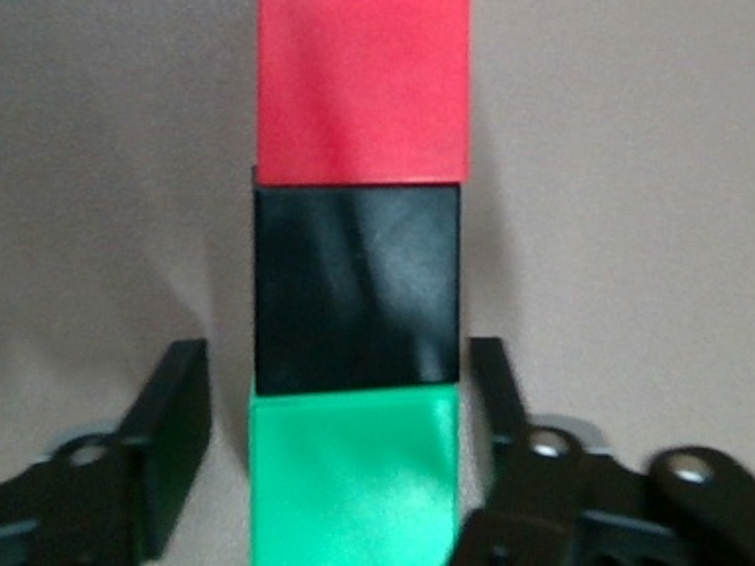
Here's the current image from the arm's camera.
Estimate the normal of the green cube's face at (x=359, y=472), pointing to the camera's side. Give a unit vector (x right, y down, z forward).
x=0.16, y=0.22, z=-0.96
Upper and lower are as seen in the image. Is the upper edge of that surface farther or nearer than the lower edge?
Nearer
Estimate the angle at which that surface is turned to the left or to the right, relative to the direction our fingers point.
Right by 9 deg
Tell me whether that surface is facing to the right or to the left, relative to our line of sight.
Right
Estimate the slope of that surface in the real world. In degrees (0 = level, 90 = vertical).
1 deg
